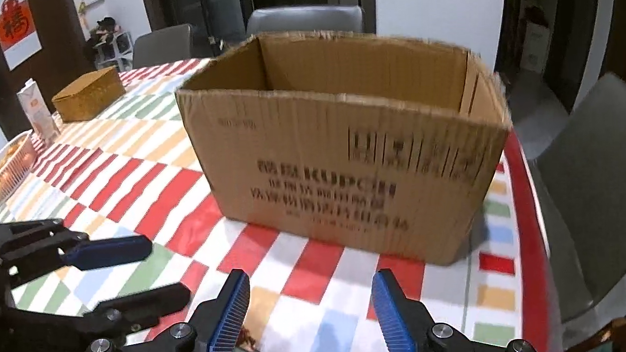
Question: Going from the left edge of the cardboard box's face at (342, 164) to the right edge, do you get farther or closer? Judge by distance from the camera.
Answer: closer

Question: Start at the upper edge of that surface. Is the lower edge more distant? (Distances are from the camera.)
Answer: yes

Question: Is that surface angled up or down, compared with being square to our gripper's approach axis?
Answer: down

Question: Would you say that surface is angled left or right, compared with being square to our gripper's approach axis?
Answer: left

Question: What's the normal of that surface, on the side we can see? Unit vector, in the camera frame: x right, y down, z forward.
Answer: [-0.33, 0.67, -0.67]

